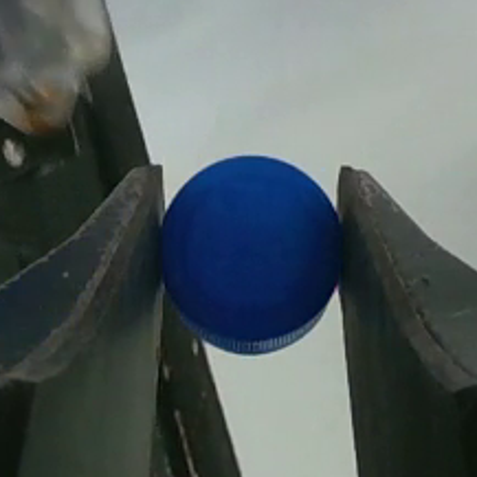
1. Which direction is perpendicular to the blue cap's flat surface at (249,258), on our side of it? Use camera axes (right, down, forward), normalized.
x=-0.03, y=-0.14, z=-0.99
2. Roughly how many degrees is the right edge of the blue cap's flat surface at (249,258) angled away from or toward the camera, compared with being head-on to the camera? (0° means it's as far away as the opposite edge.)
1° toward the camera
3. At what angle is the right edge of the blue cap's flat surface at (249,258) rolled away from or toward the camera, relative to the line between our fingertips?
0°
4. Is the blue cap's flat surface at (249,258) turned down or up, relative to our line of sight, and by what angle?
7° up
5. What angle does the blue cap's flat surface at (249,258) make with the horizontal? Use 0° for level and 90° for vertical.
22°
